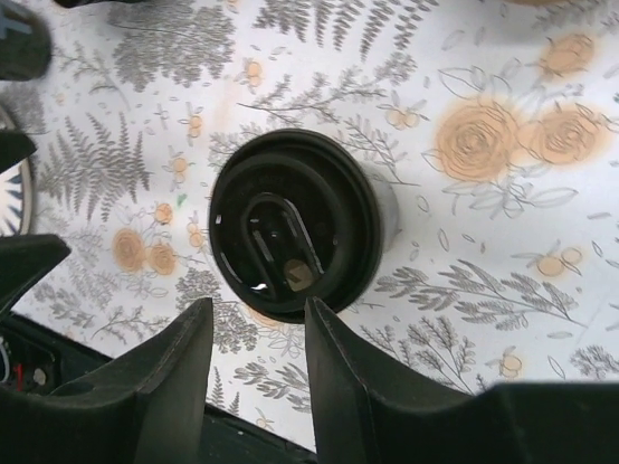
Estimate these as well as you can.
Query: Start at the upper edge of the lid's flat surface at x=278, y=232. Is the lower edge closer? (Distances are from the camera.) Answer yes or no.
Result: no
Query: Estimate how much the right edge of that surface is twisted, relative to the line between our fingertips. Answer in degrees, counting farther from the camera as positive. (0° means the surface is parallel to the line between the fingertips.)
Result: -29
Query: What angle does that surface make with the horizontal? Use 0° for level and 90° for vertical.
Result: 5°
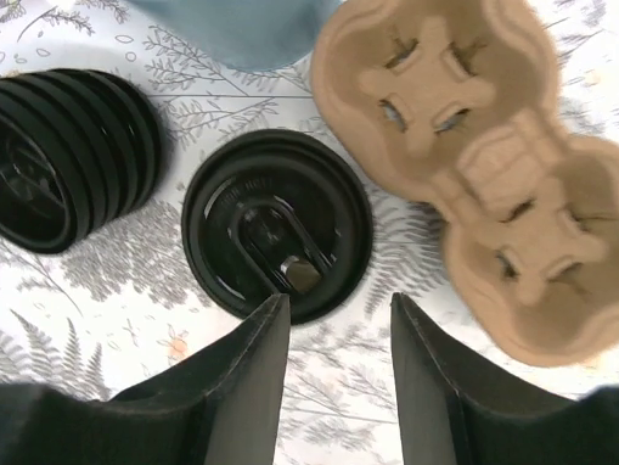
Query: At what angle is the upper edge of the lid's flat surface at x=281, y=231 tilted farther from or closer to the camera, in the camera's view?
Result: closer by 10°
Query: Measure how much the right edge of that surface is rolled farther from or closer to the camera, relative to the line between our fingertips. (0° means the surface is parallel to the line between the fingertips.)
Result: closer by 4°
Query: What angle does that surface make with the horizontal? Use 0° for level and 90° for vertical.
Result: 1°
